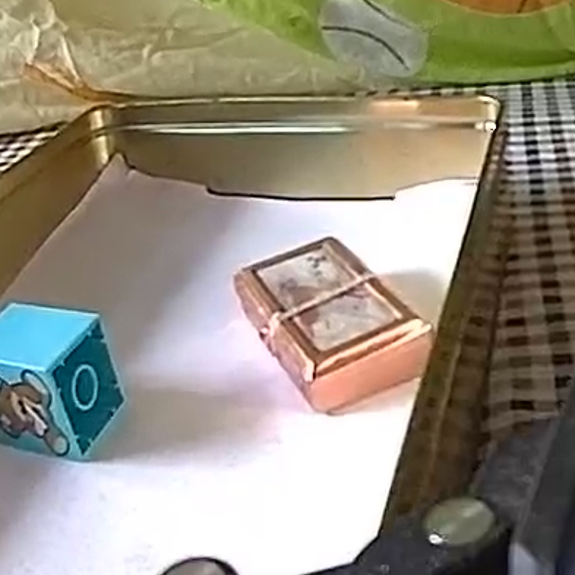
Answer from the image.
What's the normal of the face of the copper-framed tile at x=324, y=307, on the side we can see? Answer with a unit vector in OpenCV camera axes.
[-0.21, -0.84, -0.50]
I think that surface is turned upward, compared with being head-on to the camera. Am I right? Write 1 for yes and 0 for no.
1
